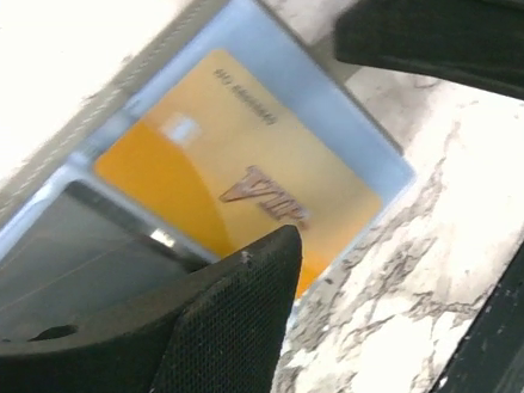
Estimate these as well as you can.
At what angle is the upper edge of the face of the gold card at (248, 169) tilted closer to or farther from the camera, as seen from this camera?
10 deg closer
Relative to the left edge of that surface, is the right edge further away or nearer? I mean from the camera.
further away
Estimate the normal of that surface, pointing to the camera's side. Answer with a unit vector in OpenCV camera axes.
x=0.26, y=0.22, z=-0.94
